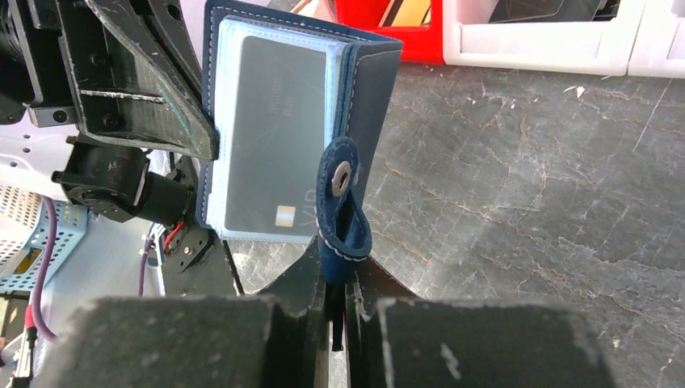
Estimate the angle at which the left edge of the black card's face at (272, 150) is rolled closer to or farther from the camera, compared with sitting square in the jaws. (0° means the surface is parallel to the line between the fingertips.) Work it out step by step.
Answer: Normal (right, down, forward): x=0.11, y=0.43, z=-0.90
Line between the fingertips: x=1.00, y=0.00, z=0.00
Result: 6 deg closer.
